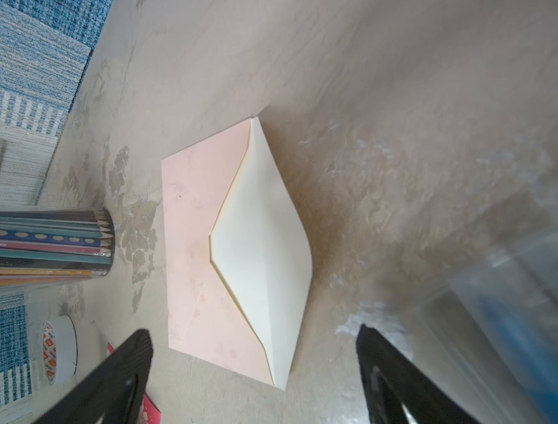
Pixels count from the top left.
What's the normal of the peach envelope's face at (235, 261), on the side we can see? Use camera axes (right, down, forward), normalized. (-0.52, -0.01, -0.85)
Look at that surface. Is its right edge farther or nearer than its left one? Nearer.
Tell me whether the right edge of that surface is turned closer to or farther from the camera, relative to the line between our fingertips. Closer.
